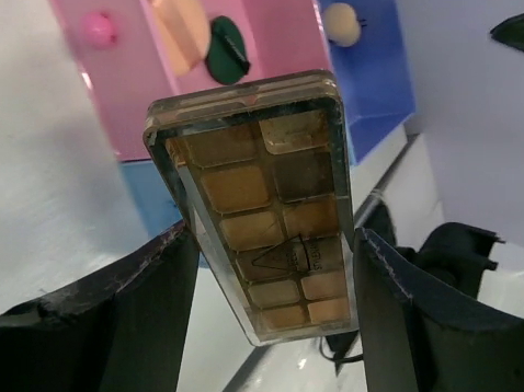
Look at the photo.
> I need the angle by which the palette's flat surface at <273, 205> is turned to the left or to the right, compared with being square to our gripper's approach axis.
3 degrees right
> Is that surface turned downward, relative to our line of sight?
yes
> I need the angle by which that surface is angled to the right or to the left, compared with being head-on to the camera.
1 degree right
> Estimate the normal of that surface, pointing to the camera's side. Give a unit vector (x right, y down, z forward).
x=0.00, y=0.70, z=-0.71
